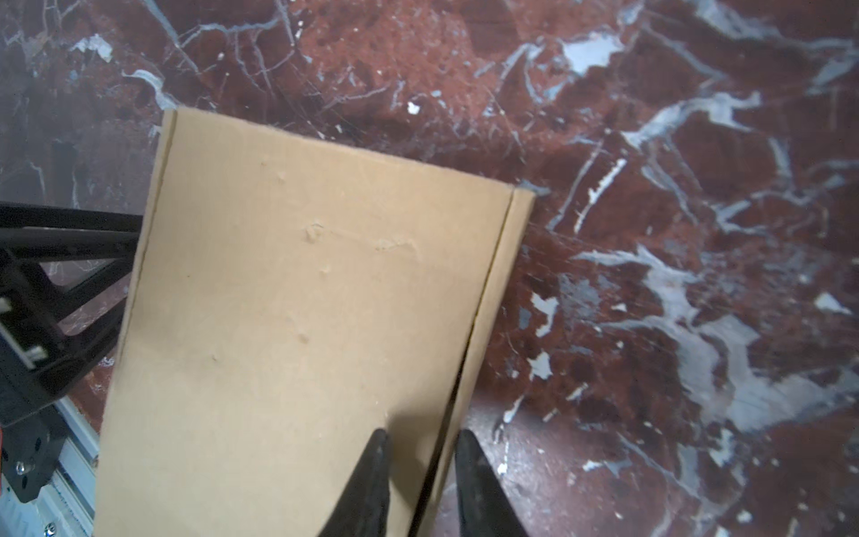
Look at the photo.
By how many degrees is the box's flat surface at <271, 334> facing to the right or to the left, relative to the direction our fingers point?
24° left.
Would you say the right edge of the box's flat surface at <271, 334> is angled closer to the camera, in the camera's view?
Yes.
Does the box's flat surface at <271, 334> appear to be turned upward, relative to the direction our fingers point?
Yes.
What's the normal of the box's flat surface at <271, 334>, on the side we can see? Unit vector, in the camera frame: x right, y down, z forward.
[-0.32, -0.05, -0.95]
